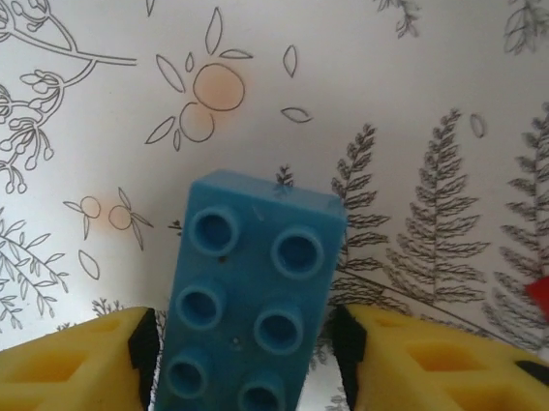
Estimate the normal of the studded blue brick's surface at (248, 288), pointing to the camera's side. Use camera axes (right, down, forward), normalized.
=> [-0.07, 0.21, -0.98]
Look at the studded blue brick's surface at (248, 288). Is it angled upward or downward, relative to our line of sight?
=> downward
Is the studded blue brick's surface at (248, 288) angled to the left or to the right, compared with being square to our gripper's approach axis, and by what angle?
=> to the left by 10°
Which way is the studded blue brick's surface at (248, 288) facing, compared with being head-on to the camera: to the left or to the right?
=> to the left
